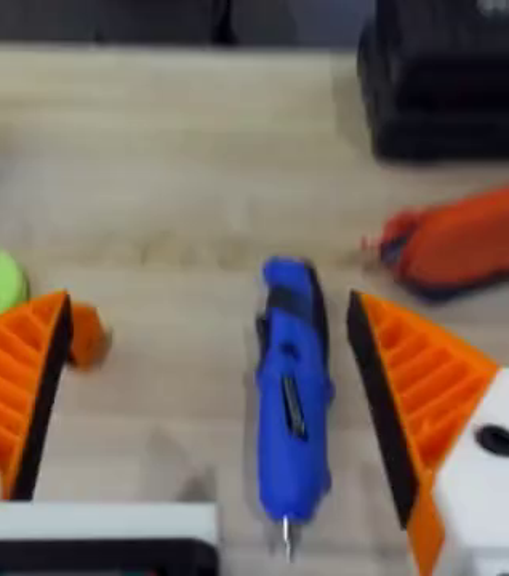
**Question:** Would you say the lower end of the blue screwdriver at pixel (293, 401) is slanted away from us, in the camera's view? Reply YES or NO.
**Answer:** NO

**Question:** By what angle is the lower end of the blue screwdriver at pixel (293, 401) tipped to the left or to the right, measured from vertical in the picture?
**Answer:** left by 1 degree

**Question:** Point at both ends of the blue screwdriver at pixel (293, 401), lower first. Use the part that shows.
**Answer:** (292, 559) and (294, 258)

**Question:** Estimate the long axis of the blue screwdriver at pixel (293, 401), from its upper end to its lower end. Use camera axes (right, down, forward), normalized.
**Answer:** [-0.05, 0.83, -0.55]

